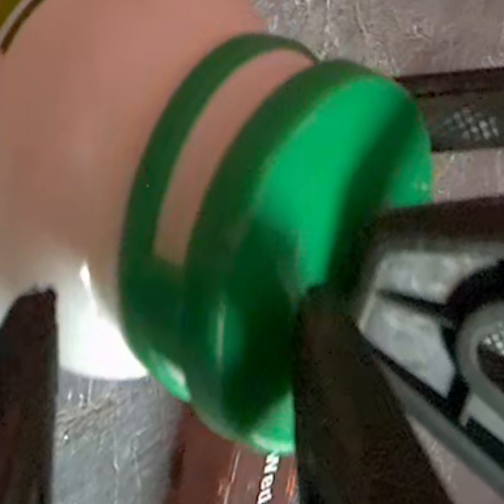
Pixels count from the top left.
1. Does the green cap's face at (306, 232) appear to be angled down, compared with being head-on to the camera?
yes
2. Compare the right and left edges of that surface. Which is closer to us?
left
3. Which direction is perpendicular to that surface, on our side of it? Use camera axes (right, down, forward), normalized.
[0.70, 0.33, -0.64]
